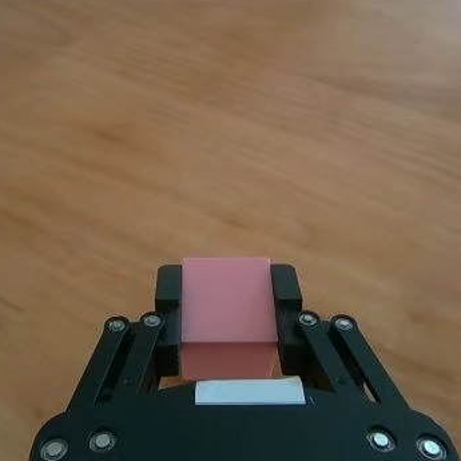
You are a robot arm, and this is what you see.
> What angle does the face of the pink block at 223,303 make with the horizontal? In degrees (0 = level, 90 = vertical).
2°.
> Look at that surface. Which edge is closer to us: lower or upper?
The lower edge.
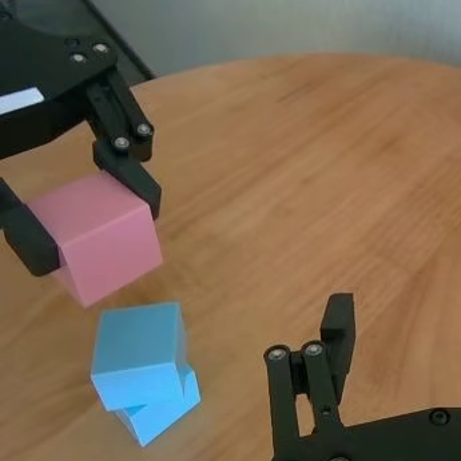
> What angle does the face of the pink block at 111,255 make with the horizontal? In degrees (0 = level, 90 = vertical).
83°.
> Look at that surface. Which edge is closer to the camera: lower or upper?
The upper edge.
